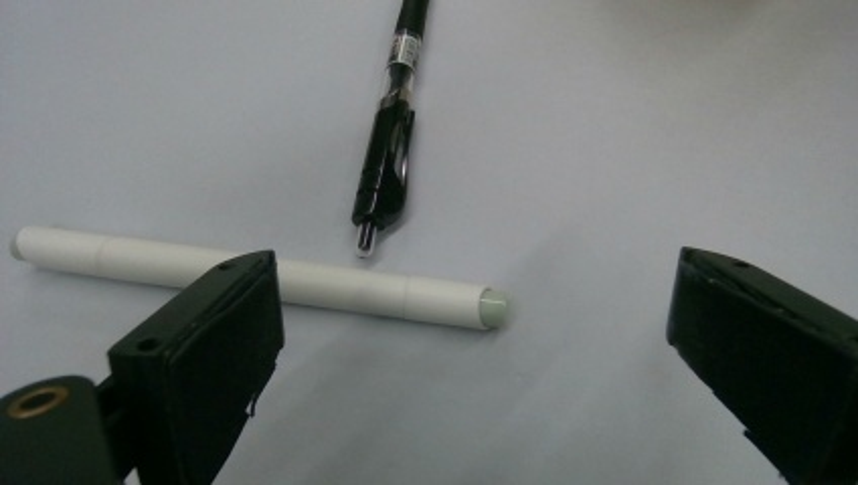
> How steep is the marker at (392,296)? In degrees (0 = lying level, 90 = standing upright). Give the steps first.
Ends: right (507,310); left (273,280)
Axis, left to right (right, down, forward): x=0.99, y=0.12, z=-0.09
Up: x=0.00, y=-0.44, z=-0.90
Result: 2°.
